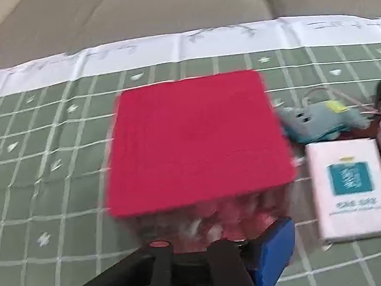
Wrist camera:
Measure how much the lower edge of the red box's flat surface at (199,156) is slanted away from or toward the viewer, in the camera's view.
Toward the viewer by 42 degrees.

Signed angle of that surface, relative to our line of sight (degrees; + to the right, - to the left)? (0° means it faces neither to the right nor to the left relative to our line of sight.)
-12

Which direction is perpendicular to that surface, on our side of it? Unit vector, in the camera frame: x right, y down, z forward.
(-0.17, -0.69, -0.70)

